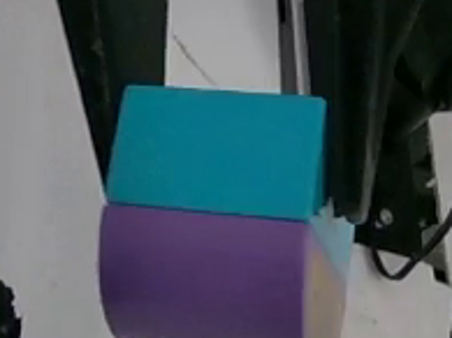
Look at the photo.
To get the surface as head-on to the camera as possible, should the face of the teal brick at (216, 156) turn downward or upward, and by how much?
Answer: turn it downward by 15°
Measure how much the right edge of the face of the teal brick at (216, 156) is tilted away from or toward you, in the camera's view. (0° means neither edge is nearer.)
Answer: toward me by 12°
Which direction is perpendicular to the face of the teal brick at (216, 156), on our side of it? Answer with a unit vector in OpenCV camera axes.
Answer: x=-0.19, y=-0.24, z=-0.95
